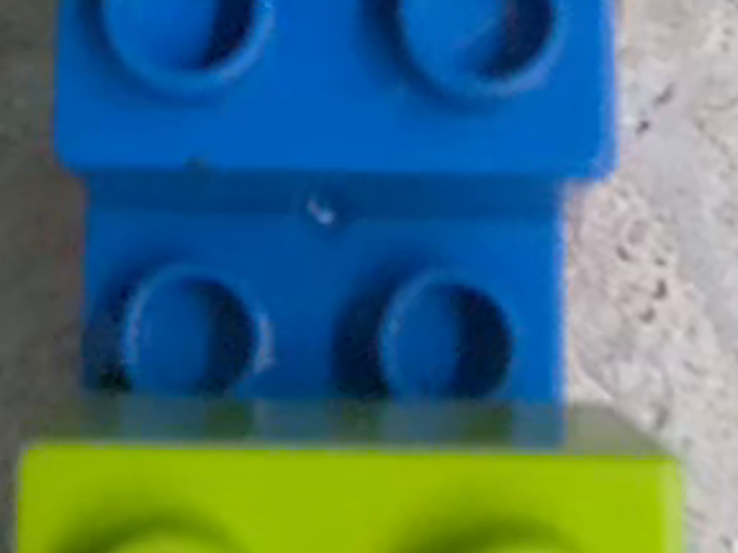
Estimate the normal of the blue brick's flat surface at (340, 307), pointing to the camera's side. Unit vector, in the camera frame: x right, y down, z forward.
[0.09, -0.11, -0.99]
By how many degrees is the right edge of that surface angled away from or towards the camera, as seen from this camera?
4 degrees away from the camera
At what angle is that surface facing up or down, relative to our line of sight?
5 degrees up
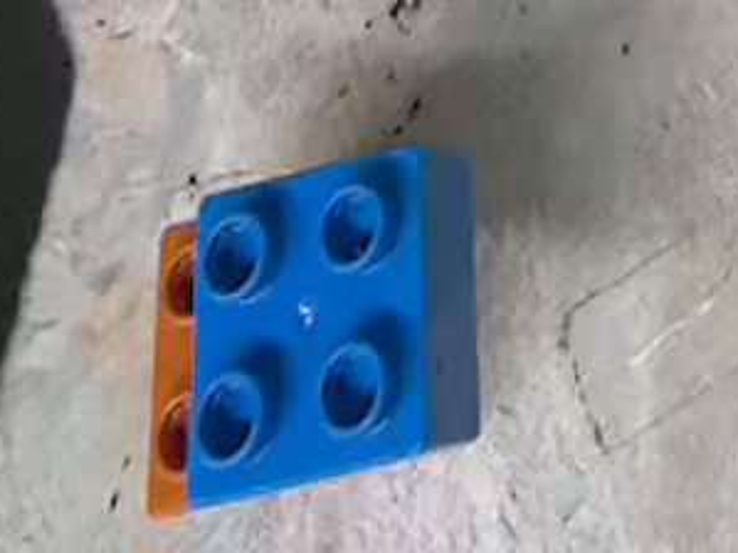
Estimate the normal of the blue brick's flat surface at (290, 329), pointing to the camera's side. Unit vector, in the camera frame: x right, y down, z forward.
[-0.33, 0.10, -0.94]
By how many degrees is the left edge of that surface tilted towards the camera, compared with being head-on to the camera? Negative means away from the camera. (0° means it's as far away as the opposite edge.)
-22
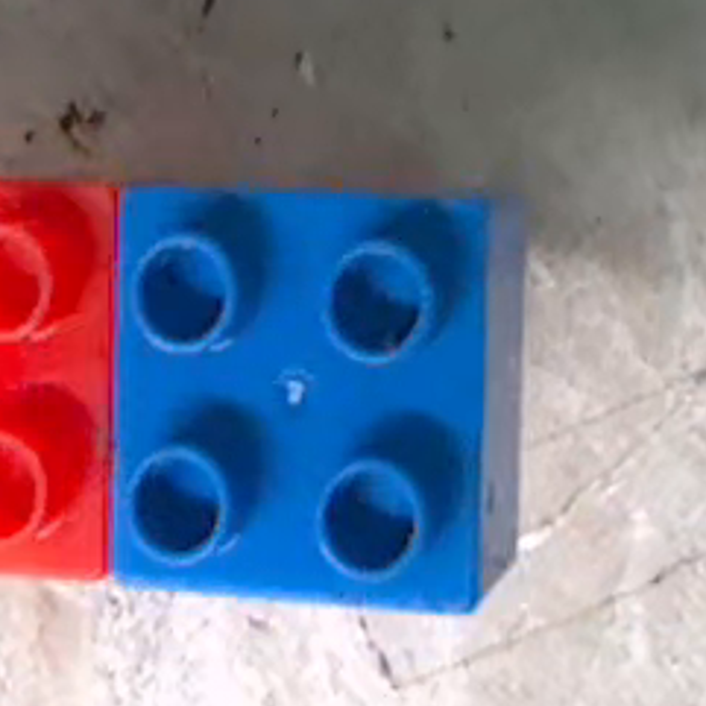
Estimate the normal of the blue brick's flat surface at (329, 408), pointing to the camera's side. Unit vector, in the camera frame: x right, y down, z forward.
[-0.19, 0.10, -0.98]
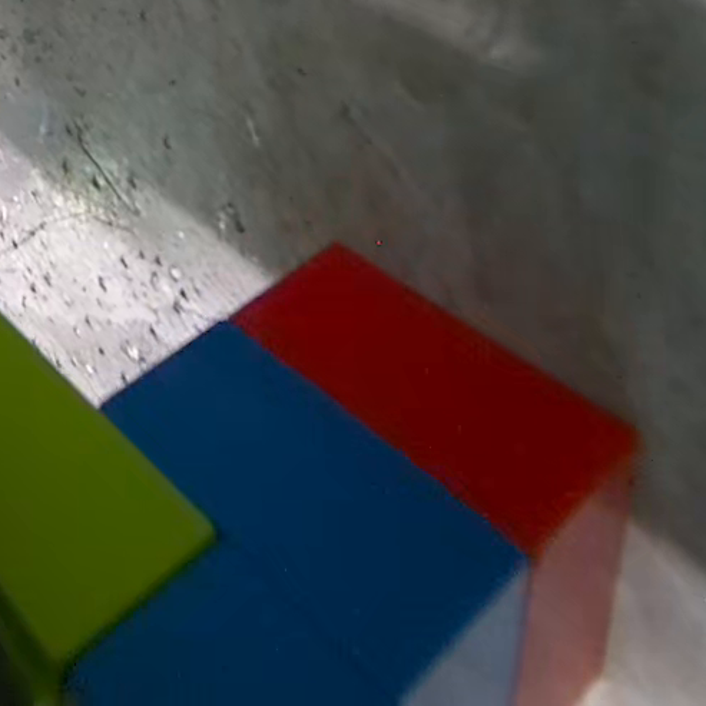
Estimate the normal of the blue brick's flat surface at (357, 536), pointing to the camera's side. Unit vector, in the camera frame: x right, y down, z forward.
[0.29, -0.66, -0.69]
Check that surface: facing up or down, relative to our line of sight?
up
